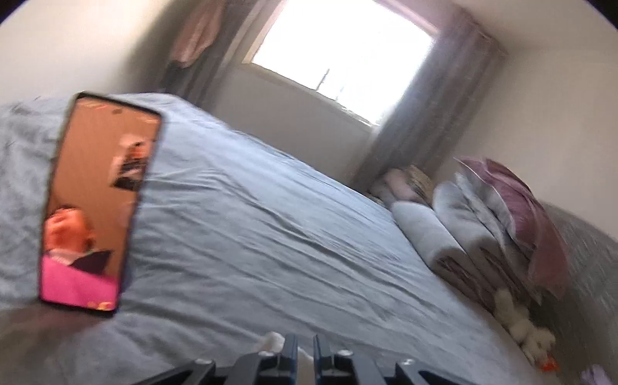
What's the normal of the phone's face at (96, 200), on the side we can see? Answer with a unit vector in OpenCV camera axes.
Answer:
(0.58, 0.21, -0.79)
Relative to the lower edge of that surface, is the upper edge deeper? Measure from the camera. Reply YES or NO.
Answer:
NO
